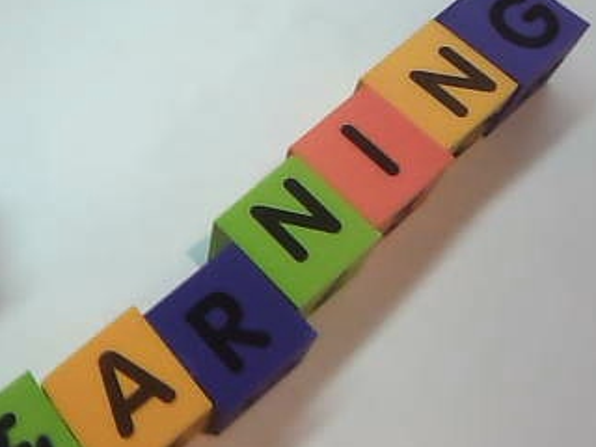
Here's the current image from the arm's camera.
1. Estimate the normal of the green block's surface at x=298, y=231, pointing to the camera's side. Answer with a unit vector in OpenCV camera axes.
[0.09, -0.31, -0.94]
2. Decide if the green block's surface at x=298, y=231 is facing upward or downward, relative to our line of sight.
Up.
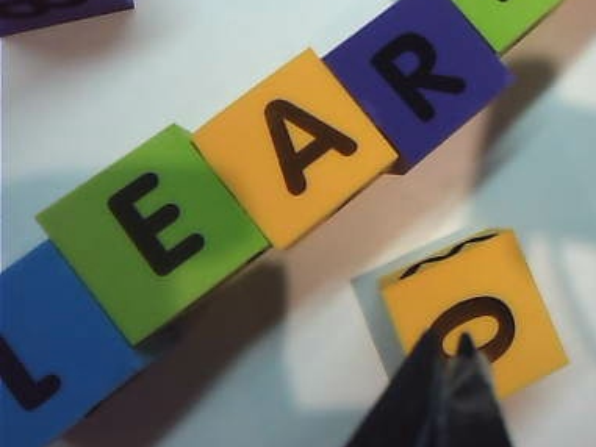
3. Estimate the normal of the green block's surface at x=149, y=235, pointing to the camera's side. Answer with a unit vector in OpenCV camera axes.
[-0.22, 0.07, -0.97]
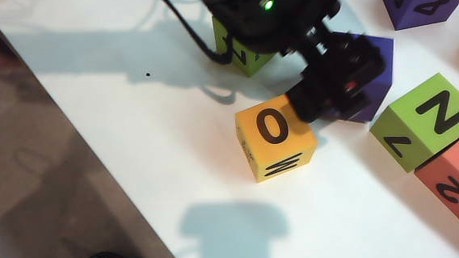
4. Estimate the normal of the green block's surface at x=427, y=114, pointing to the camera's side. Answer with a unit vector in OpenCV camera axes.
[-0.06, -0.37, -0.93]
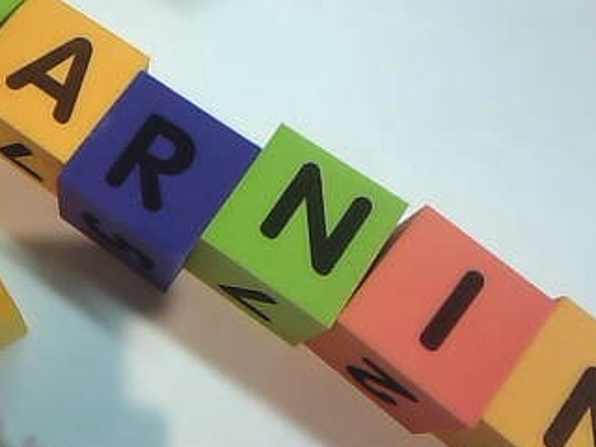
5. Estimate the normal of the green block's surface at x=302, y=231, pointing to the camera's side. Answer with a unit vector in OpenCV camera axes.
[0.20, -0.28, -0.94]
